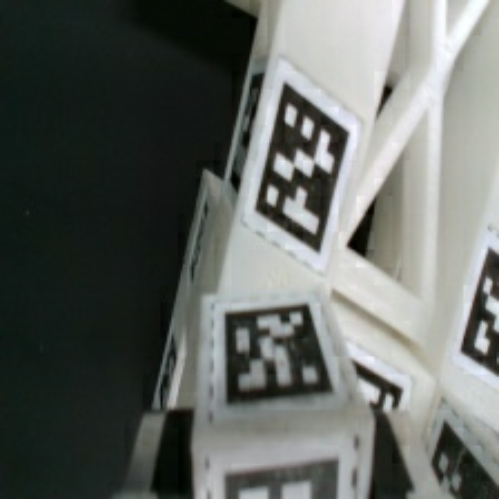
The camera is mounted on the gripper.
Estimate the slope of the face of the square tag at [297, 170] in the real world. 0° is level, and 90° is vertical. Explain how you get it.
Normal (right, down, forward): [0.13, 0.22, -0.97]
Up: [0.18, 0.25, -0.95]
Result: 4°
